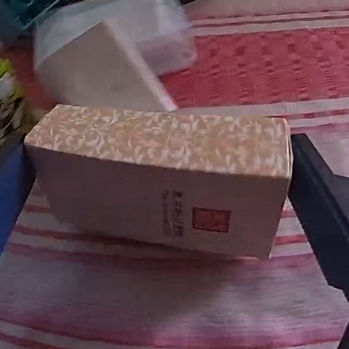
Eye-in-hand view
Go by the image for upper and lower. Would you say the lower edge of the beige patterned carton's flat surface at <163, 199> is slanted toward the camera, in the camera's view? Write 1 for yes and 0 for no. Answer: 0
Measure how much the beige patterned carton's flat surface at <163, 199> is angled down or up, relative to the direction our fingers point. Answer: down by 9 deg
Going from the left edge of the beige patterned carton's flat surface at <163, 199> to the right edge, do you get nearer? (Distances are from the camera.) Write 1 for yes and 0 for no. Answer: 1
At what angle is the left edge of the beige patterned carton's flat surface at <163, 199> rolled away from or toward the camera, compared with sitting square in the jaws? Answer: away by 14 deg
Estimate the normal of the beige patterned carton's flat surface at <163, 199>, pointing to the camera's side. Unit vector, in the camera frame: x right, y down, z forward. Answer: [-0.20, 0.69, -0.70]
